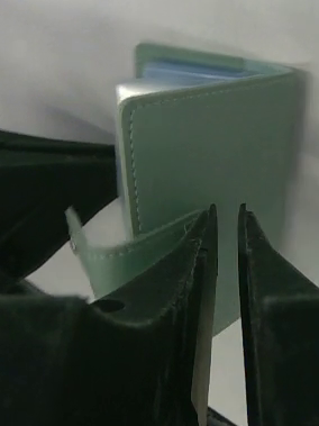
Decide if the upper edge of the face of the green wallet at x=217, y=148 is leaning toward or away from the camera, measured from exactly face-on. toward
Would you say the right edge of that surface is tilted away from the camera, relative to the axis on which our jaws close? yes
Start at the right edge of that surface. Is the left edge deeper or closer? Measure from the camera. closer
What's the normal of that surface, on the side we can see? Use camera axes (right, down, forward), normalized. x=0.55, y=0.41, z=-0.72
